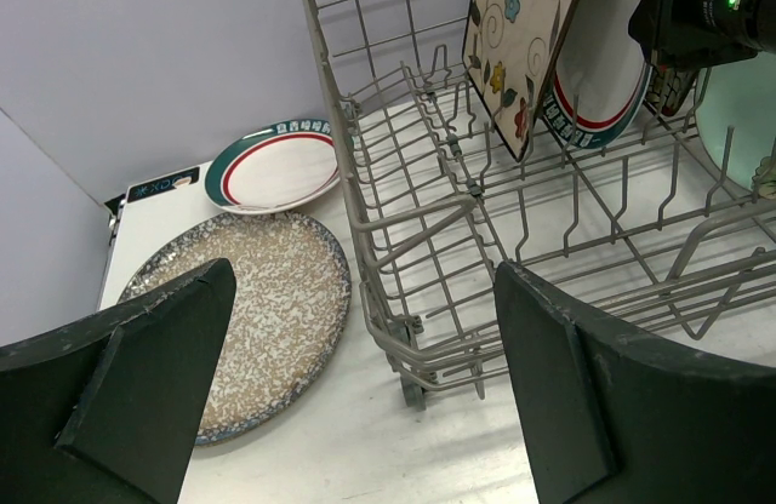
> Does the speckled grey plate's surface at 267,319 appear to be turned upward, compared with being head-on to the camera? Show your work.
Normal (right, down, forward): [-0.22, -0.57, -0.79]
Result: Yes.
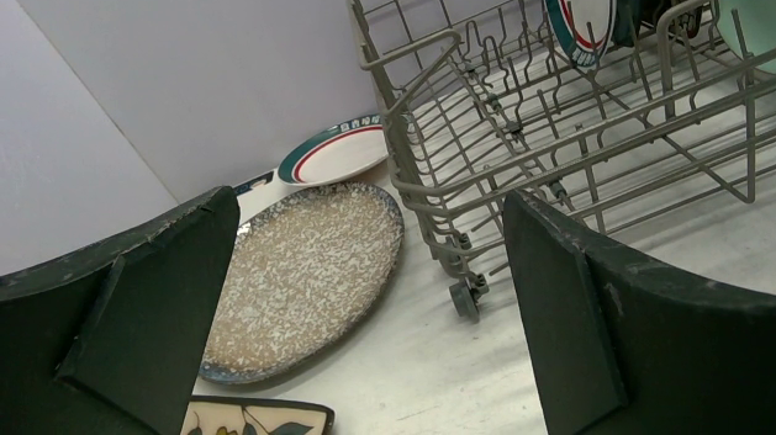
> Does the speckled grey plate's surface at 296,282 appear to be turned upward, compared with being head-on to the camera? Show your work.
Normal (right, down, forward): [-0.40, -0.71, -0.59]
Result: Yes.
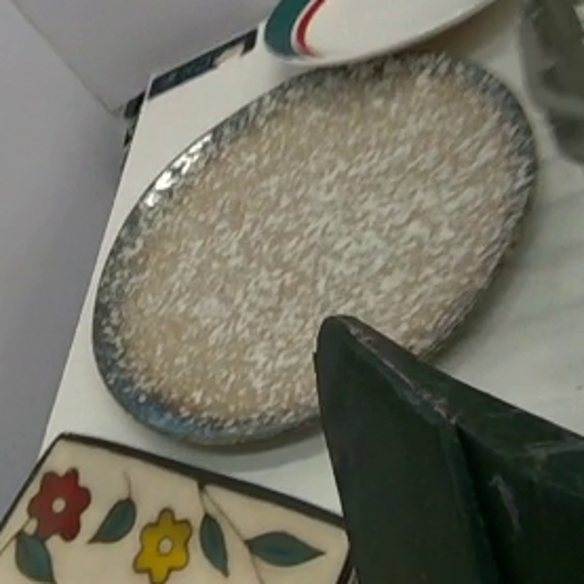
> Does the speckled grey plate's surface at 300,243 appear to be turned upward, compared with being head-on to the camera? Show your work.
Normal (right, down, forward): [-0.49, -0.58, -0.66]
Result: Yes.
